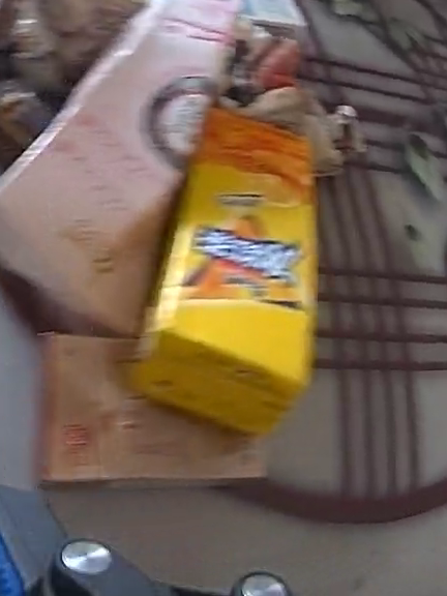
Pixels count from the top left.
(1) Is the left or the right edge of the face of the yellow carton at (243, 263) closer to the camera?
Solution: the left edge
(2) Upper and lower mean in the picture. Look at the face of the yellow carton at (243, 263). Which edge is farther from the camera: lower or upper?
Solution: the upper edge
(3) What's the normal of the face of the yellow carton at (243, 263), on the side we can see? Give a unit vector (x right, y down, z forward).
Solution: [0.34, -0.63, -0.70]
